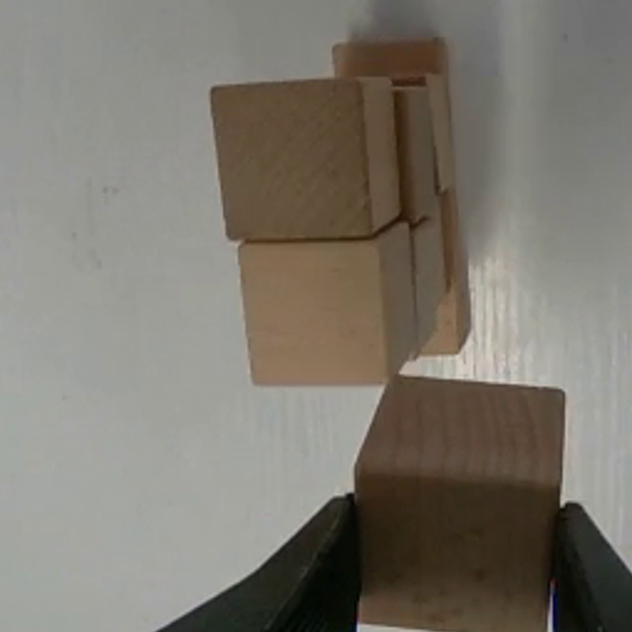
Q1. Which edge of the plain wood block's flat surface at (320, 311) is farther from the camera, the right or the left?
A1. Left.

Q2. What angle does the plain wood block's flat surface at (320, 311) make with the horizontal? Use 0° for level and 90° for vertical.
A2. 0°.

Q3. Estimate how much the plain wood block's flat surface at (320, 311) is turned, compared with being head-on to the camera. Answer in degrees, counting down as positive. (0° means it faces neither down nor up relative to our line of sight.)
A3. 14

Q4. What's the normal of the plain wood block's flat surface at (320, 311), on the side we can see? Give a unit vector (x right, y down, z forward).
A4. (-0.28, 0.23, -0.93)

